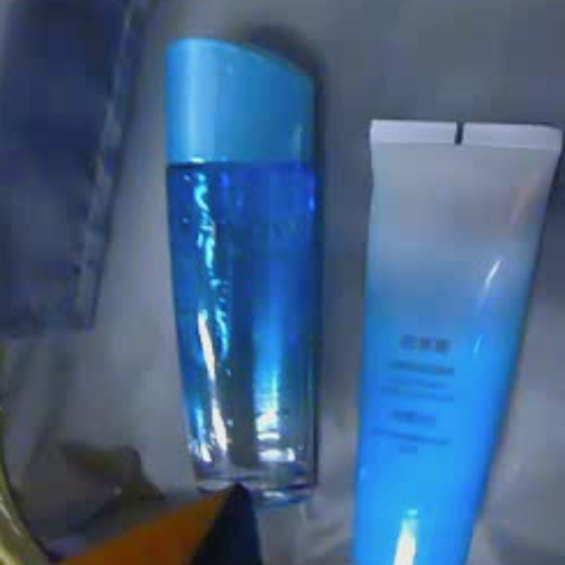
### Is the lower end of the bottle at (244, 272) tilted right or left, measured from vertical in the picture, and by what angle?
2 degrees right.

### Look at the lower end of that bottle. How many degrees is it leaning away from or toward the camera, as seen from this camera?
12 degrees away.

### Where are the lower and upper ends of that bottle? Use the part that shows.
(257, 504) and (245, 39)

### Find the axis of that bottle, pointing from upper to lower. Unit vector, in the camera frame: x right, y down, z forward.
x=0.01, y=0.98, z=0.21

